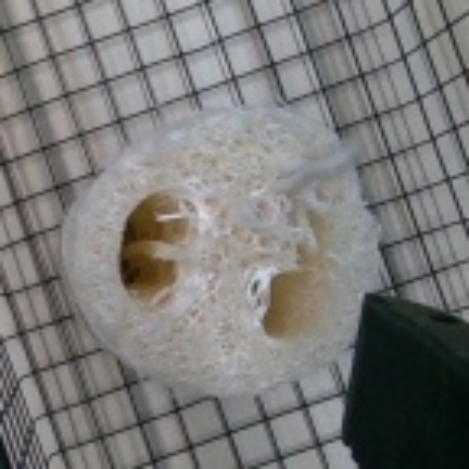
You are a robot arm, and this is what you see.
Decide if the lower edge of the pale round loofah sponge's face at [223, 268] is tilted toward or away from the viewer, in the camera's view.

away

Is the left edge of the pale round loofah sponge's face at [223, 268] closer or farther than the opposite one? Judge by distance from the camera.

closer

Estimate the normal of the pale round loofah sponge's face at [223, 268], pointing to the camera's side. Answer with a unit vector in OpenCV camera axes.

[0.16, 0.14, -0.98]

